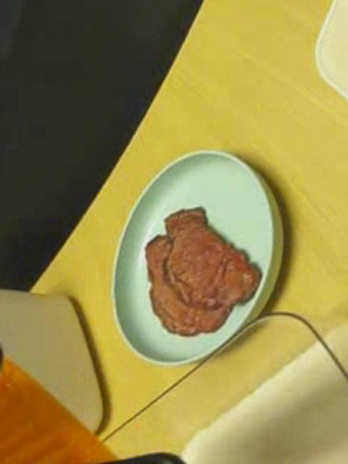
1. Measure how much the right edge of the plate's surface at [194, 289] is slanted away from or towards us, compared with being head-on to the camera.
towards by 46 deg
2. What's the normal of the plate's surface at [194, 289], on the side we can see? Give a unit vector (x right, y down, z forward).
x=-0.75, y=-0.03, z=-0.66
